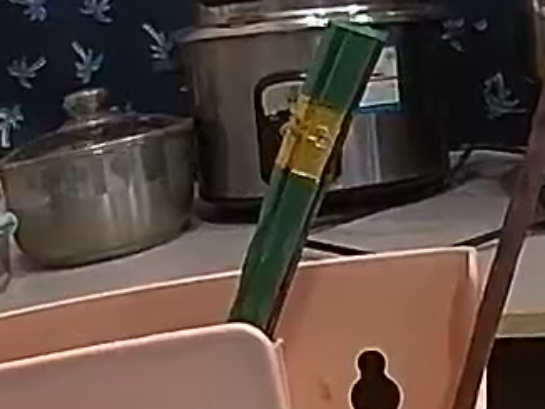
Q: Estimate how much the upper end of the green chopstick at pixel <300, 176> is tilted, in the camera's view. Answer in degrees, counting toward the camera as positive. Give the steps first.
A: Ends: upper <360, 24>; lower <247, 331>
Axis, lower to upper (right, down, forward): [0.29, -0.92, -0.27]
Result: 14
